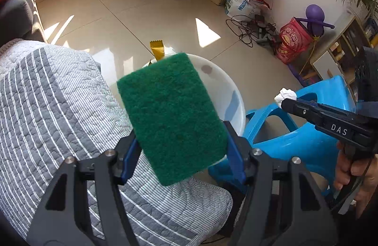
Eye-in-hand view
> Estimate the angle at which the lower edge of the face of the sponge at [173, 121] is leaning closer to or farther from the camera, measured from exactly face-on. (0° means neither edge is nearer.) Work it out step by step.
Normal (right, down, forward): (0.11, 0.02, -0.99)
Result: farther from the camera by 1°
